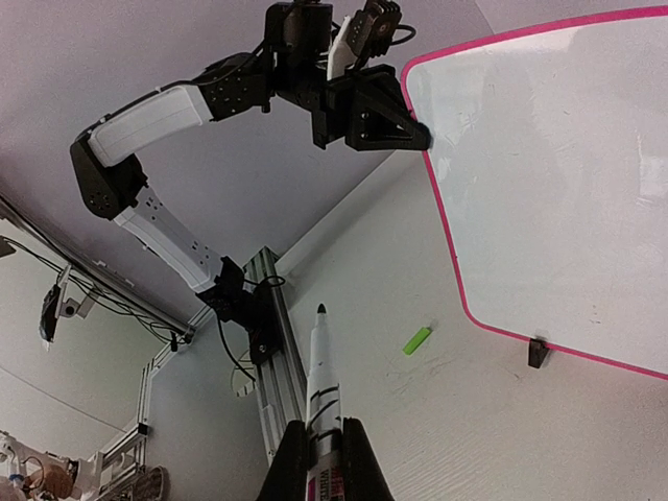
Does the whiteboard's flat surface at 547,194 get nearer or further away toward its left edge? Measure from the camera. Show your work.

Normal (right, down, forward): (-0.74, 0.55, -0.38)
Result: Further away

